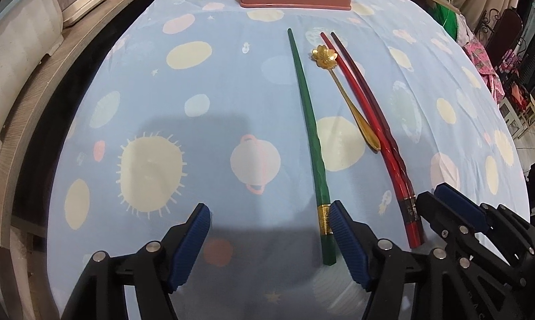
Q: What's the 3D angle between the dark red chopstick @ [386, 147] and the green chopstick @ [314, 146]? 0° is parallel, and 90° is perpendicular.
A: 8°
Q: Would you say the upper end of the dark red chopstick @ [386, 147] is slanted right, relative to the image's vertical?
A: No
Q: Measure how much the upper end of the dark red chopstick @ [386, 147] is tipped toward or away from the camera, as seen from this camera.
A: Away by 21°
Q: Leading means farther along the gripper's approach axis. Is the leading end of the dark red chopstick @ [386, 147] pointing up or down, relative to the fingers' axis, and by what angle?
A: Up by 47°
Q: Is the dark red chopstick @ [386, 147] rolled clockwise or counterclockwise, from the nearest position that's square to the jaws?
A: Counterclockwise
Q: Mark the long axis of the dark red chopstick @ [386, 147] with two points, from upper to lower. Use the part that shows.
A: [336, 55] and [417, 246]
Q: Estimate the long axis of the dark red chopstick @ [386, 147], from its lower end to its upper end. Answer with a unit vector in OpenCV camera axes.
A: (-0.18, -0.90, 0.41)
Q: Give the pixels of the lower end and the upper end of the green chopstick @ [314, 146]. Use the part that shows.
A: [328, 265] and [289, 28]
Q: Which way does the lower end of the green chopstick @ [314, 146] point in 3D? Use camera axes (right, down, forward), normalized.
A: (0.05, 0.91, -0.41)
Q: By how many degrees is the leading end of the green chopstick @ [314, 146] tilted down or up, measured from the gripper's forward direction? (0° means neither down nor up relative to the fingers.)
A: Up by 48°
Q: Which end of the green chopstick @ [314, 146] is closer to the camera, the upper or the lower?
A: Lower
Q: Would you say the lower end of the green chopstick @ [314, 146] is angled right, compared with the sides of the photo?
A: Yes
